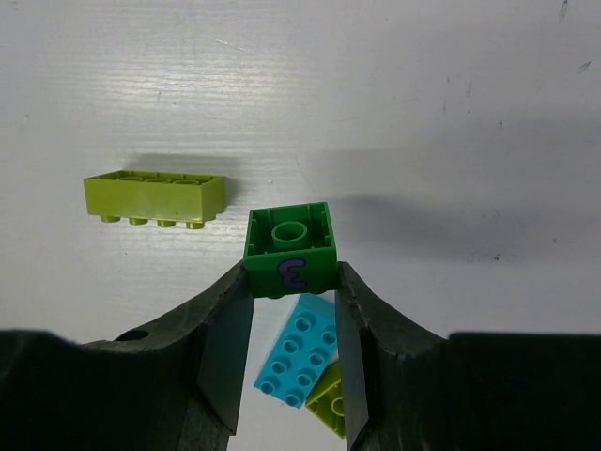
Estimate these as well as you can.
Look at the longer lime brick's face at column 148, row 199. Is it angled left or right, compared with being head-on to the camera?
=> left
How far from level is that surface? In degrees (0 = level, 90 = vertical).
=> 0 degrees
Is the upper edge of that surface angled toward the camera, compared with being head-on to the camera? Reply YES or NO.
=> YES
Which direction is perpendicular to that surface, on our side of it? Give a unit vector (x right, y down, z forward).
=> x=-0.14, y=0.28, z=-0.95
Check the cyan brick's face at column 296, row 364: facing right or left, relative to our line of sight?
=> left
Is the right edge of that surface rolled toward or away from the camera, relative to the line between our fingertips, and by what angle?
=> toward the camera by 7 degrees
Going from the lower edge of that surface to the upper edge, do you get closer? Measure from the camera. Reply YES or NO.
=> YES
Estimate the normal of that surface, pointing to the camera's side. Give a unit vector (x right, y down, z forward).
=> x=-0.15, y=0.25, z=-0.96
